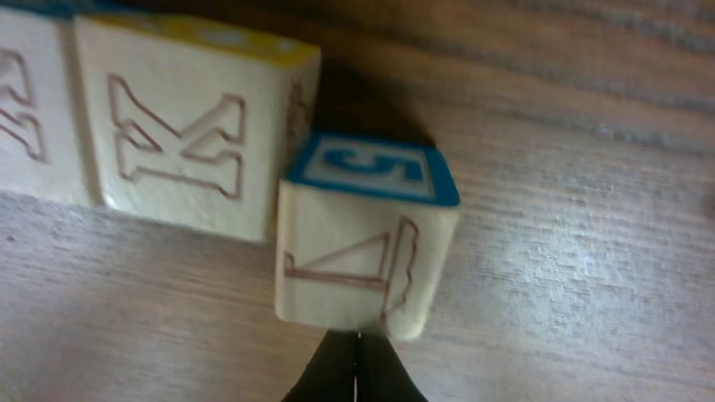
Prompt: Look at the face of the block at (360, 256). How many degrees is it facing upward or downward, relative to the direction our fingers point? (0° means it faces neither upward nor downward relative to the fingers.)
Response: 1 deg down

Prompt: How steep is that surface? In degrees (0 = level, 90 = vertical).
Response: 3 deg

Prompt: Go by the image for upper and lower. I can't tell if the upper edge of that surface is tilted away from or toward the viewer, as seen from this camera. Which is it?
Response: toward

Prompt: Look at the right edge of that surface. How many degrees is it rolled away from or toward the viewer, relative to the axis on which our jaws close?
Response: 2 deg toward

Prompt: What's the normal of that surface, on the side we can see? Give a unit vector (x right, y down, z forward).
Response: [-0.04, 0.44, -0.90]

